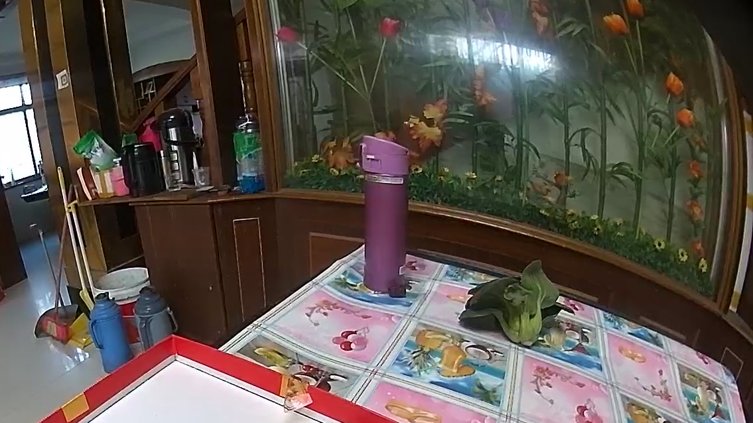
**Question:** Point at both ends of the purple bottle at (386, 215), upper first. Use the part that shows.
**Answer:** (383, 136) and (384, 294)

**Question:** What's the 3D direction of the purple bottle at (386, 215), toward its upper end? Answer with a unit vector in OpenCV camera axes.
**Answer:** x=0.02, y=-0.98, z=-0.20

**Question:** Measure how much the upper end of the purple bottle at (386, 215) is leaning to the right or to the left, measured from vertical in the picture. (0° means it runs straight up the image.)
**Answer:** 0 degrees

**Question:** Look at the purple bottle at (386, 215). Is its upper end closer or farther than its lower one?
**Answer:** Closer

